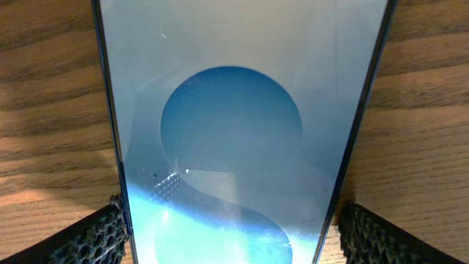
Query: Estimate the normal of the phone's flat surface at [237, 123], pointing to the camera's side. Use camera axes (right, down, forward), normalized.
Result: x=-0.02, y=0.37, z=-0.93
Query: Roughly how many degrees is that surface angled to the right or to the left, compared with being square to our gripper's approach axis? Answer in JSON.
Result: {"direction": "left", "degrees": 1}
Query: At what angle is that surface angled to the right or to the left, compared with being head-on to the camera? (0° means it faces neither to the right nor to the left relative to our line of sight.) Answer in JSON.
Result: {"direction": "left", "degrees": 1}
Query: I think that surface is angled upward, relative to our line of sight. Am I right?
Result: No
